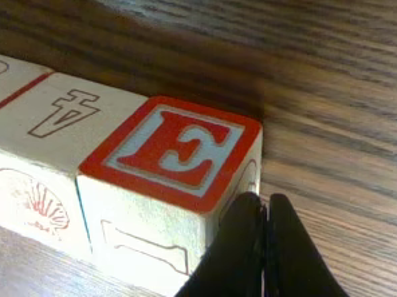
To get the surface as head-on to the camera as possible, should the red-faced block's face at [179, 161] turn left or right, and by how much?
Turn it right by 8 degrees.
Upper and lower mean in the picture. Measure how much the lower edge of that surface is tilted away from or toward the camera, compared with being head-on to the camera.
Toward by 43 degrees.
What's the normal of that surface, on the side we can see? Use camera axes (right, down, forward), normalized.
x=-0.08, y=-0.70, z=-0.71
